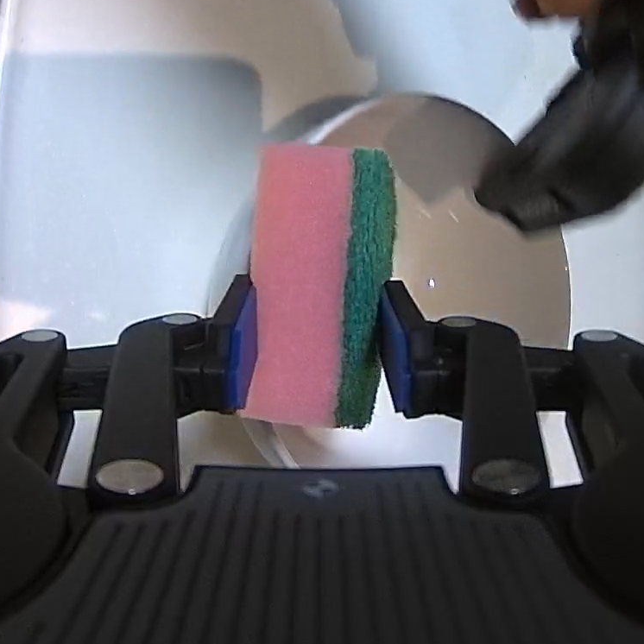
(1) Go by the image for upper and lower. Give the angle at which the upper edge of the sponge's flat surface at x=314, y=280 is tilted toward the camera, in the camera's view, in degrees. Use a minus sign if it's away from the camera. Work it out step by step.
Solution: Normal (right, down, forward): x=-0.13, y=0.13, z=-0.98
Result: 4
